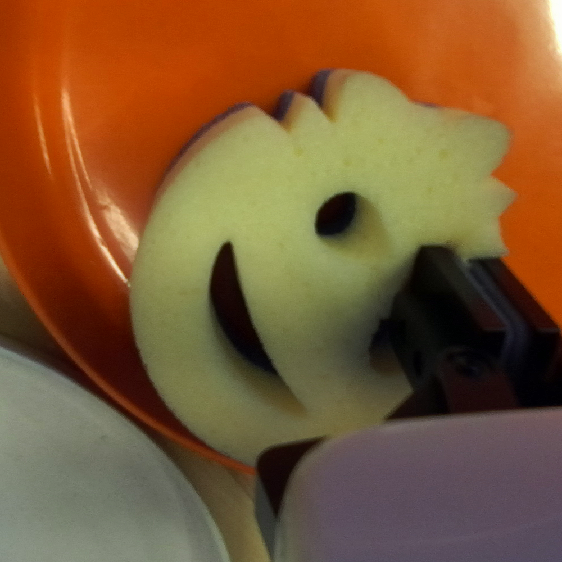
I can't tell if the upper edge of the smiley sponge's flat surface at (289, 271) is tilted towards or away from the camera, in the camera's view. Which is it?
Towards
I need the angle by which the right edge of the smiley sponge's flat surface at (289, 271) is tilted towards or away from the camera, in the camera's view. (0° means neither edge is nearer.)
Away by 7 degrees
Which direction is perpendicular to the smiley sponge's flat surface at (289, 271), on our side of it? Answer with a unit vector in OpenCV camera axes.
x=0.10, y=0.31, z=-0.95
